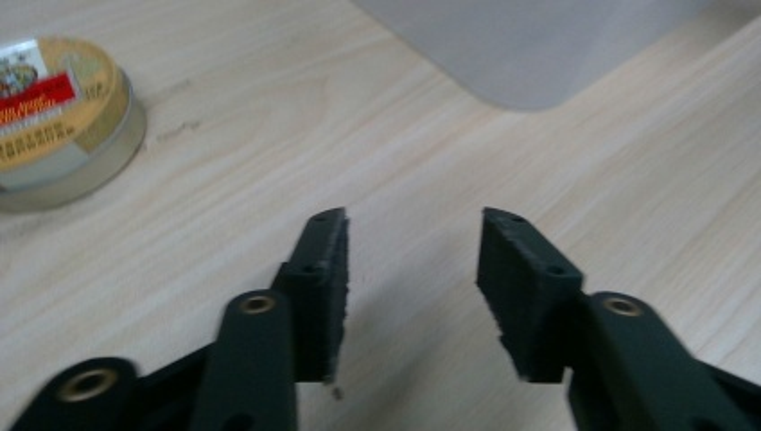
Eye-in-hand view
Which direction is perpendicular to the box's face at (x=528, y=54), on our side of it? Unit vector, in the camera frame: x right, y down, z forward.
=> [-0.01, -0.50, -0.86]
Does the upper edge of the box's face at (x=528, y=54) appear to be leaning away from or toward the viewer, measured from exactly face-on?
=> away
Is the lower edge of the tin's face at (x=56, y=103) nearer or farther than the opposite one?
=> nearer
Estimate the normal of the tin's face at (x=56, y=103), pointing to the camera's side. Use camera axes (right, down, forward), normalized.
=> [0.00, -0.51, -0.86]
